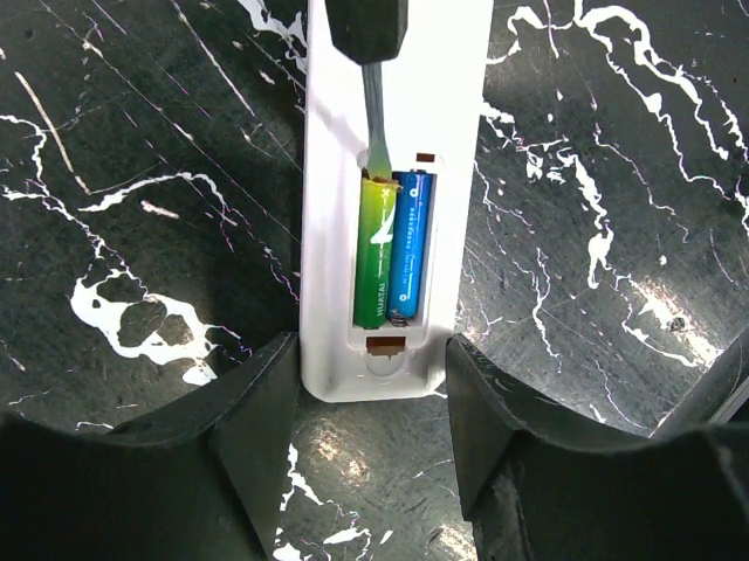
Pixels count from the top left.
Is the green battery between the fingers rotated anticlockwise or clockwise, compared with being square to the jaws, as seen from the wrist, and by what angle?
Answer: 5 deg clockwise
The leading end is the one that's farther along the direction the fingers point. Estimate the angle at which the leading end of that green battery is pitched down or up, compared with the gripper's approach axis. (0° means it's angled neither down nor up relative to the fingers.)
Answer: 56 deg up
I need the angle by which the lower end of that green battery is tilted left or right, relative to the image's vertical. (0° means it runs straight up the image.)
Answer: 5 deg left
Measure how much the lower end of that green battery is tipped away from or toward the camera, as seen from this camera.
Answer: 12 deg away
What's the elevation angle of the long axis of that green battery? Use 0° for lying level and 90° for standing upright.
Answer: 7 deg
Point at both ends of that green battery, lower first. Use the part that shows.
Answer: (367,328) and (379,178)
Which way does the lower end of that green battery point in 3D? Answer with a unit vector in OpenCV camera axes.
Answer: (-0.08, 0.96, 0.26)
